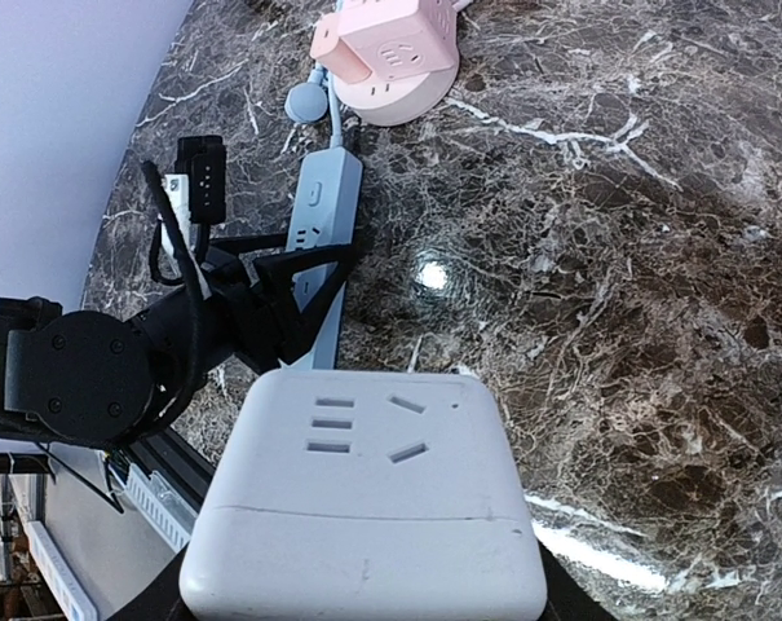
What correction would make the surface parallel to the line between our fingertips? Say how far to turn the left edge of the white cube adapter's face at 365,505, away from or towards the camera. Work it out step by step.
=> Normal (right, down, forward): (0.03, -0.87, -0.50)
Line between the fingertips: (1.00, -0.01, 0.06)
Result: 0 degrees
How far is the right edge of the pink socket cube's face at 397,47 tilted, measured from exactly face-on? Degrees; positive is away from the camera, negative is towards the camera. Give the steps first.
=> Normal (right, down, forward): (-0.11, 0.98, -0.13)
Result: -8
